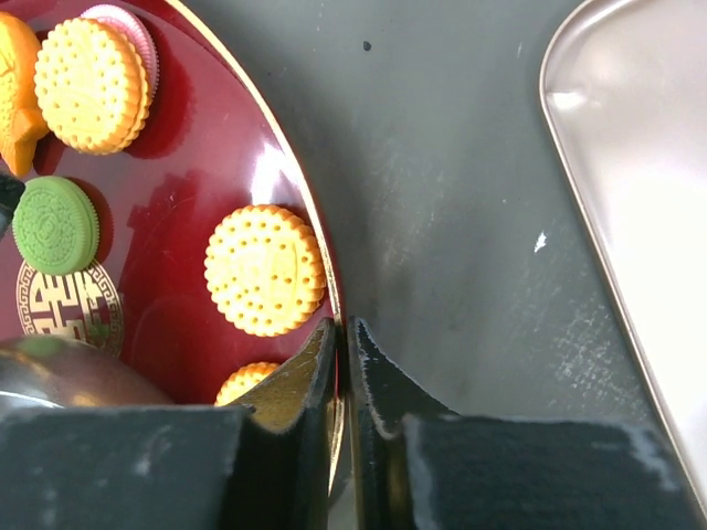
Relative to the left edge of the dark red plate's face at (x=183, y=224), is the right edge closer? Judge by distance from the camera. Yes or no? yes
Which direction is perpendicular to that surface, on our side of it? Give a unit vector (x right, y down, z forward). (-0.34, 0.15, -0.93)
